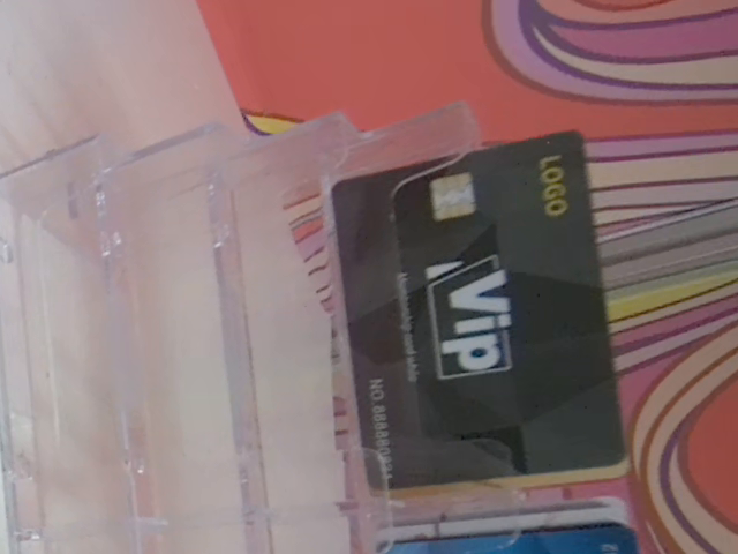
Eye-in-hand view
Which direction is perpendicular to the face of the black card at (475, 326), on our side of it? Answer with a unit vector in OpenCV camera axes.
x=0.31, y=-0.34, z=-0.89

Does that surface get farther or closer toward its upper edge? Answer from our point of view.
Farther.

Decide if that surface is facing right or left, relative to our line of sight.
Right.

